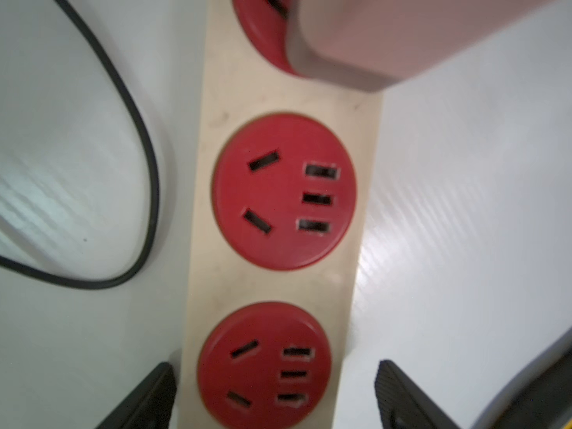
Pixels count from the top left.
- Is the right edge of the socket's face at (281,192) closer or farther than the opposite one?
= farther
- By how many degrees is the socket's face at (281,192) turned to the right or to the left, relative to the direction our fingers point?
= 9 degrees to the right
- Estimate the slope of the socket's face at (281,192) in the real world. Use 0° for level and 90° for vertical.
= 2 degrees
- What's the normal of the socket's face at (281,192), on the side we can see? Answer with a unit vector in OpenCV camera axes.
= x=0.18, y=0.10, z=-0.98
